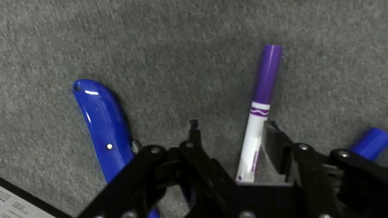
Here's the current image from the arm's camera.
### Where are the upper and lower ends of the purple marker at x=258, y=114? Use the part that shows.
x=274, y=44 and x=243, y=182

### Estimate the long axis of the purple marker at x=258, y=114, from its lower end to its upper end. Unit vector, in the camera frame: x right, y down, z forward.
[0.16, -0.97, -0.19]

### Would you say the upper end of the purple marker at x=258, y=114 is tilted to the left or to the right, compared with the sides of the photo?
right

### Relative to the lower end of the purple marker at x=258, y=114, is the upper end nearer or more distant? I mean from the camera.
nearer

